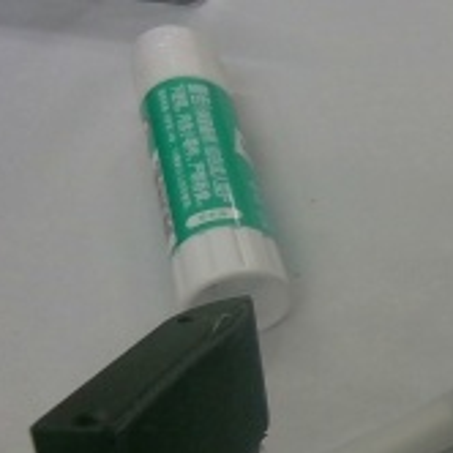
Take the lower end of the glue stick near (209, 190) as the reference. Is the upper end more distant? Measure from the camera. yes
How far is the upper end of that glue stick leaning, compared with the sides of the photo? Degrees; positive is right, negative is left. -17
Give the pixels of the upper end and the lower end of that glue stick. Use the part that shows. (159, 26) and (253, 332)
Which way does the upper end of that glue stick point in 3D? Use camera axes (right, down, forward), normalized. x=-0.20, y=-0.73, z=0.66
